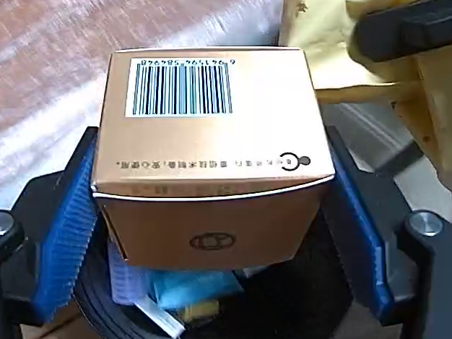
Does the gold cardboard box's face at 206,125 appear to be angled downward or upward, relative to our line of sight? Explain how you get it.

Normal (right, down, forward): [0.05, -0.52, -0.85]
Result: Upward

